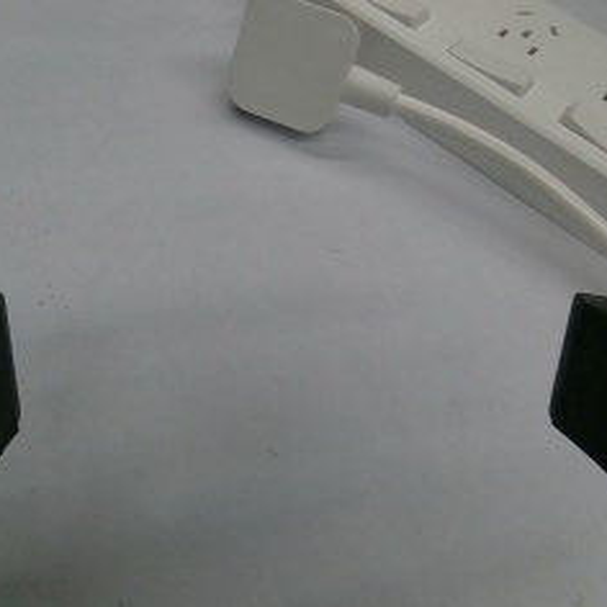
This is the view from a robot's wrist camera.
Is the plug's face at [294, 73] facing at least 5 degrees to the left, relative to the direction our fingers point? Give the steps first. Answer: Normal (right, down, forward): [-0.14, 0.43, -0.89]
Fingers: [-0.10, -0.29, 0.95]
Result: Yes.
